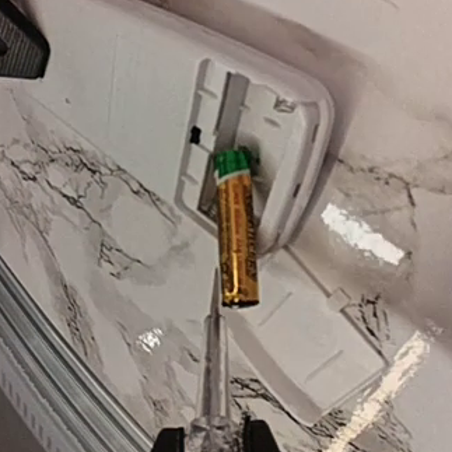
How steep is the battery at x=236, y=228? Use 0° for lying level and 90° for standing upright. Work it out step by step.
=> Ends: upper x=230, y=150; lower x=242, y=307
Axis, lower to upper (right, down, forward): [-0.07, -0.97, 0.25]
Up: [-0.63, 0.21, -0.74]
Result: 20°
